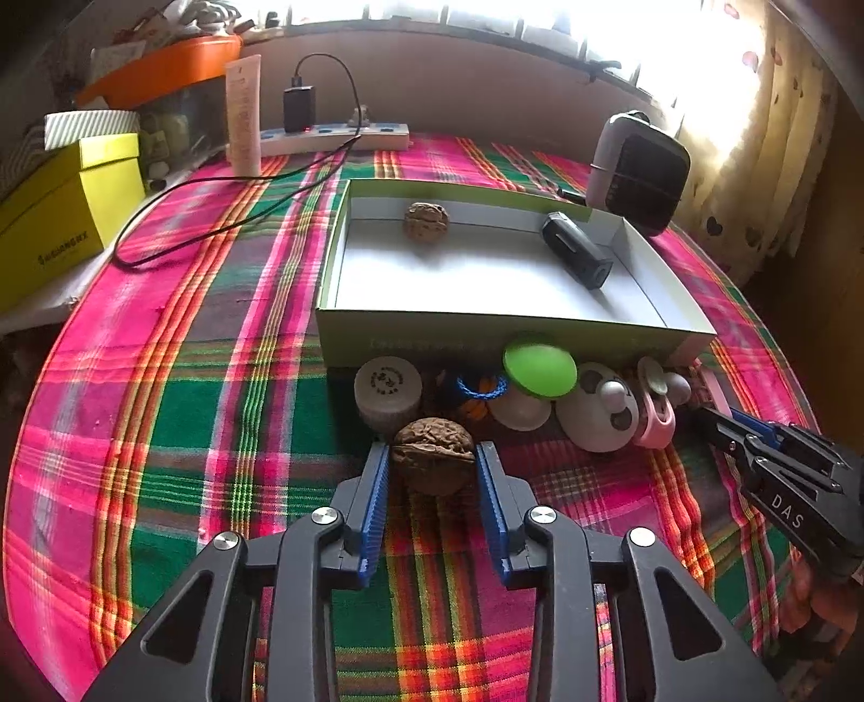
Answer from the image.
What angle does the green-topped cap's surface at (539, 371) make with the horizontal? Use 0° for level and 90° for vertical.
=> 2°
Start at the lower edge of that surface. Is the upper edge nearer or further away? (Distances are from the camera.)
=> further away
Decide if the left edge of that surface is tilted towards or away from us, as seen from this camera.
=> towards
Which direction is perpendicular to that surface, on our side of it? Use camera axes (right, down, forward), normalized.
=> x=0.14, y=-0.61, z=-0.78
